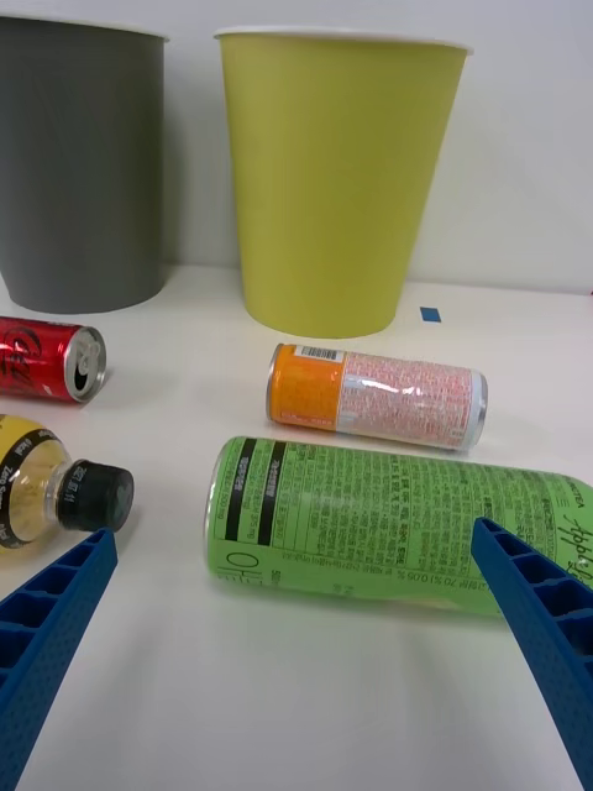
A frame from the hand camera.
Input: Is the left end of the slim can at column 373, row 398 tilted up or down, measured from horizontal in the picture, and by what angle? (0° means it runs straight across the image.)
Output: Up by 10°
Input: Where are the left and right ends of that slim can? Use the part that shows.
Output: column 268, row 380 and column 485, row 417
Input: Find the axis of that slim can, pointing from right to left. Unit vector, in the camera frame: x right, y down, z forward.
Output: (-0.98, -0.17, 0.14)
